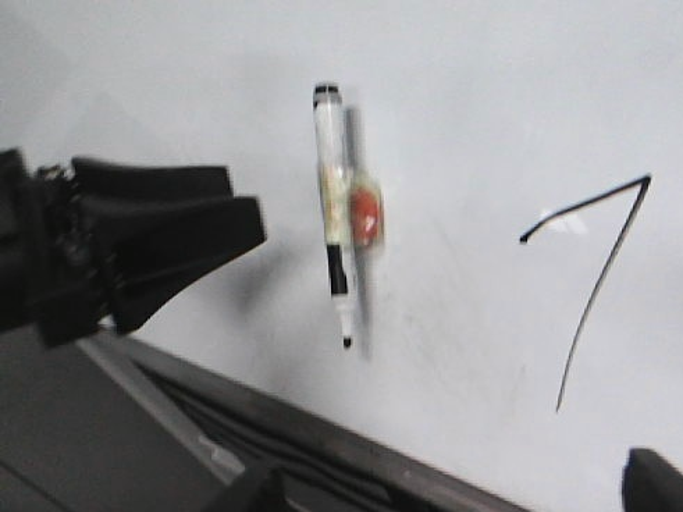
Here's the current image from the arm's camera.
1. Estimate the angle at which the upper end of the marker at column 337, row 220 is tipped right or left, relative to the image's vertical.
5 degrees left
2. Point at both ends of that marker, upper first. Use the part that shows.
column 325, row 84 and column 349, row 347
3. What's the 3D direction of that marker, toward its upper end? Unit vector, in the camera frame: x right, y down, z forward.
(-0.08, -1.00, -0.04)
